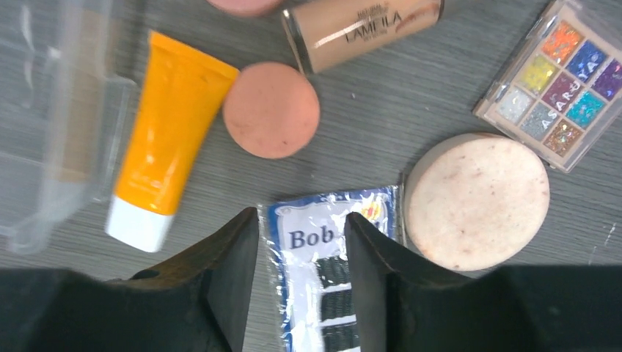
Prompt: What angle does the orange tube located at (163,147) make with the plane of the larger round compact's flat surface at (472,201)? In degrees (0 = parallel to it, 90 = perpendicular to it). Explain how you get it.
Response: Ends: lower (129,247); upper (198,50)
Axis, upper to lower (right, down, forward): x=-0.40, y=0.90, z=0.16
Other normal: x=0.06, y=0.30, z=-0.95
Result: 5°

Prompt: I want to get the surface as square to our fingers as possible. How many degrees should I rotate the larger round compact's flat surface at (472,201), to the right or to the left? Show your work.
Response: Normal (right, down, forward): x=0.06, y=0.30, z=-0.95
Fingers: x=-0.01, y=-0.76, z=0.65
Result: turn it left by 3°

